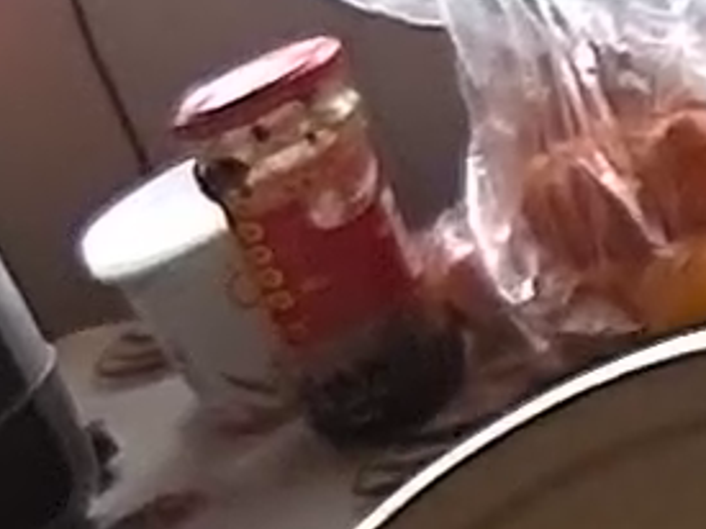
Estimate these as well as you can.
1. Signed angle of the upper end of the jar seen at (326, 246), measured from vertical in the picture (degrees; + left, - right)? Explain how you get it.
Ends: upper (259, 55); lower (401, 435)
Result: 20
